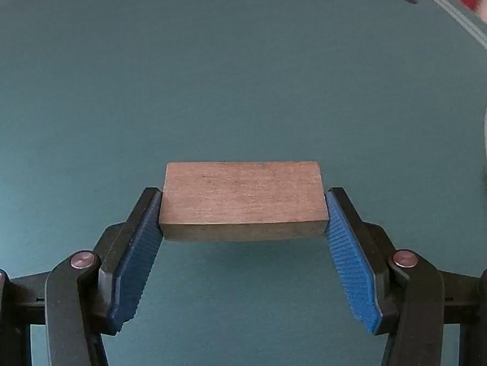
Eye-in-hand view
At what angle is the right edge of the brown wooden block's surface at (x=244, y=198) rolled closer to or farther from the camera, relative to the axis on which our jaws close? 0 degrees
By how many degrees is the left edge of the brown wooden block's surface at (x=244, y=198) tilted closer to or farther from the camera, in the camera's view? 0 degrees
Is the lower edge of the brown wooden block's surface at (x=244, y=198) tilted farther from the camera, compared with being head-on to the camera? No
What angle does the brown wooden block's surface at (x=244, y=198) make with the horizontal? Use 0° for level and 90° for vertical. 1 degree
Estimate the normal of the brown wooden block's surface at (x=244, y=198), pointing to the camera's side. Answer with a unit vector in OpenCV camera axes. (0.00, -0.48, -0.88)
